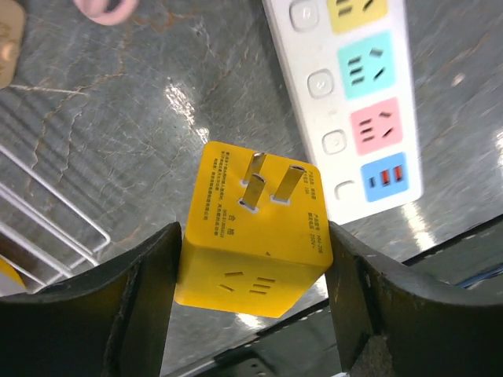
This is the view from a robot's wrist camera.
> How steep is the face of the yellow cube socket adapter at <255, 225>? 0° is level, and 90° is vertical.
64 deg.
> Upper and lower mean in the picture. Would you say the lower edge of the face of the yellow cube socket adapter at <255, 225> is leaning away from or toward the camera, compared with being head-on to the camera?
Toward the camera.
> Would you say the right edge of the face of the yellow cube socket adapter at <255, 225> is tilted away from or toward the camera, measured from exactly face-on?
Away from the camera.
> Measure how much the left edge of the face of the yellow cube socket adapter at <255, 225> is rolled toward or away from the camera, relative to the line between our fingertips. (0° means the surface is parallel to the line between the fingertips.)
Toward the camera by 16 deg.
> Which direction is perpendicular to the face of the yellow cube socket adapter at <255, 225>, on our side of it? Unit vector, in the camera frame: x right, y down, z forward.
[0.26, -0.58, -0.77]
